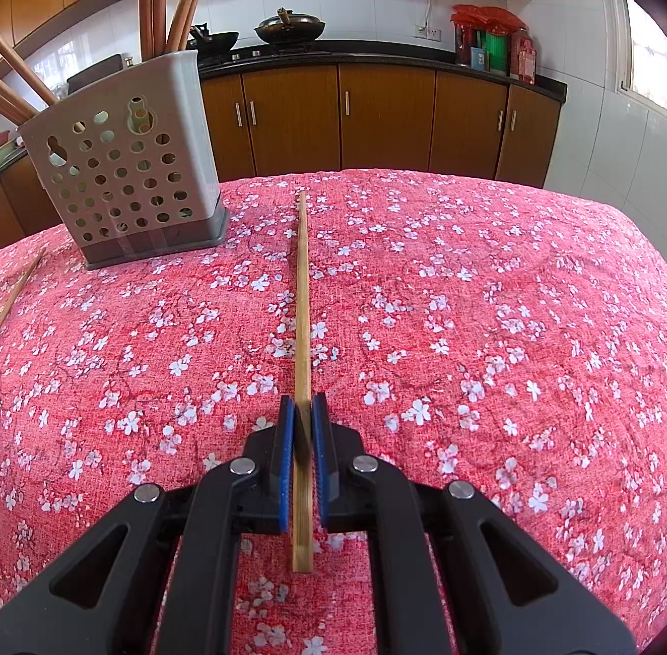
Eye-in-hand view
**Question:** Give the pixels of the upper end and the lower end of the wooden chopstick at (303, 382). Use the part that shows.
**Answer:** (302, 190) and (303, 572)

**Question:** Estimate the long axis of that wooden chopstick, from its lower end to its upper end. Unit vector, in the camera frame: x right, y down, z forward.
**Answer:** x=-0.06, y=-0.77, z=0.63

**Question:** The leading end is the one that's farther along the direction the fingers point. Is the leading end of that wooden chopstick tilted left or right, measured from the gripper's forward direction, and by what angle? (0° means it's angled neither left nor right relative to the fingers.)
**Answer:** 0 degrees.

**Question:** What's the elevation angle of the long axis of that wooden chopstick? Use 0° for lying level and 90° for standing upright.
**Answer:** 1 degree.

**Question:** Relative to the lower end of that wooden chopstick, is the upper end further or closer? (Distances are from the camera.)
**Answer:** Further.

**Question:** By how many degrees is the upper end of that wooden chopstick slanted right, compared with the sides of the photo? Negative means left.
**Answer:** 0

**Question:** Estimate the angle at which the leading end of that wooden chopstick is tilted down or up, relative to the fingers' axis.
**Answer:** Up by 36 degrees.

